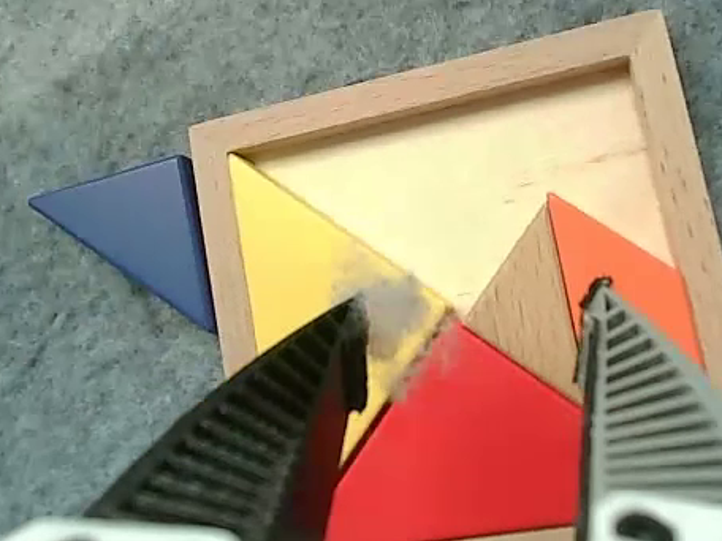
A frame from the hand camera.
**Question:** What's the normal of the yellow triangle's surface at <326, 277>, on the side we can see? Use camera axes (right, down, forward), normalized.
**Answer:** (-0.28, -0.02, -0.96)

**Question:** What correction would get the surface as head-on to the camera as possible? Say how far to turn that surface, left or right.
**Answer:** turn it right by 19°

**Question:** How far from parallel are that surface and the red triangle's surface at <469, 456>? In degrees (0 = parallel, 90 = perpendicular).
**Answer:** 1°

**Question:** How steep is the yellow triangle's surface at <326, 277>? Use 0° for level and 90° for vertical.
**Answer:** 1°

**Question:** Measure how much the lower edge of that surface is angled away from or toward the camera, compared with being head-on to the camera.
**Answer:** toward the camera by 1°

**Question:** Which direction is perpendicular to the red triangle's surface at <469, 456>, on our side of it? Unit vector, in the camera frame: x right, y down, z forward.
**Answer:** (-0.26, -0.02, -0.96)

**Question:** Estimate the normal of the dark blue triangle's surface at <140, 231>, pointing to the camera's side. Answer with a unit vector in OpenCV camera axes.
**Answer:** (-0.26, -0.04, -0.96)

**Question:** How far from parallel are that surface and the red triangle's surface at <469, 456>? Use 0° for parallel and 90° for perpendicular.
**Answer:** 1°

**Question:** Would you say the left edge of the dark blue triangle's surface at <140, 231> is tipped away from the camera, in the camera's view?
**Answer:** yep

